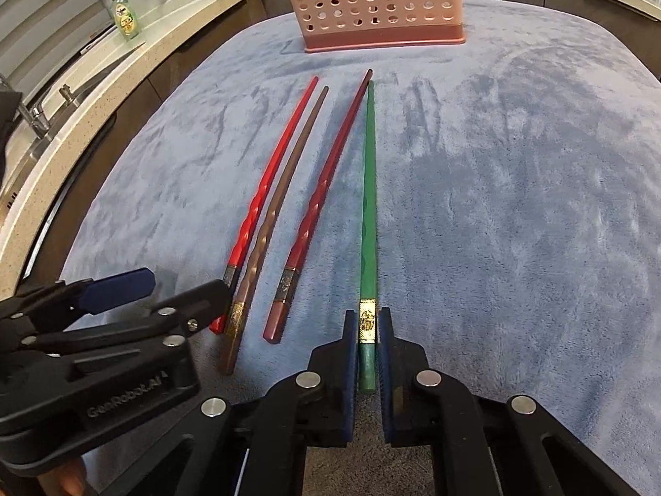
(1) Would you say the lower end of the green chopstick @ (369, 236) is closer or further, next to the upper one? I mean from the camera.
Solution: Closer.
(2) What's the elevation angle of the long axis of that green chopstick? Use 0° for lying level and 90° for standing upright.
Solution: 6 degrees.
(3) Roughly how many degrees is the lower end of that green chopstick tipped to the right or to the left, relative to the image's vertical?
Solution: 1 degree to the left.
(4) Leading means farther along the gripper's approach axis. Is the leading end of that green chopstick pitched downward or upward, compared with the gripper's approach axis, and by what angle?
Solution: 39 degrees upward.
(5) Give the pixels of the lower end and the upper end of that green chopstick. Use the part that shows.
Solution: (367, 392) and (371, 81)
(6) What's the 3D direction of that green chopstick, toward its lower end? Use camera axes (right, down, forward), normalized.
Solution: (-0.08, 0.81, -0.58)
